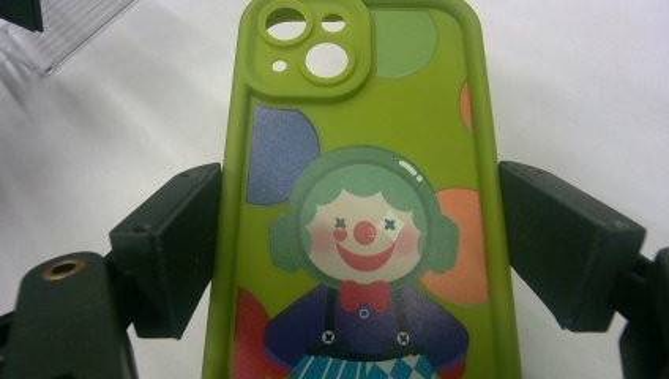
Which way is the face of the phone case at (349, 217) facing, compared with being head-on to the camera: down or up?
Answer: up
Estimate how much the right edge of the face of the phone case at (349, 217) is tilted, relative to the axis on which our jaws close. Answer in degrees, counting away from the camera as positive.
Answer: -3
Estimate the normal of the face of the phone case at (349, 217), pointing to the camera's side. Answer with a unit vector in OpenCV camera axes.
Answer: (-0.05, -0.22, -0.97)
